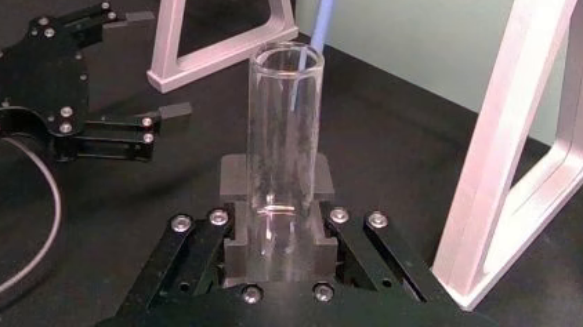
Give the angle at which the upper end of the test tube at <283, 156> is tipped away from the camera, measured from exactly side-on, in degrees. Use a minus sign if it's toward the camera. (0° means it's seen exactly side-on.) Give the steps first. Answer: Ends: upper <287, 41>; lower <278, 284>
Axis, lower to upper (right, down, forward): (0.05, -0.87, -0.50)
Result: -30
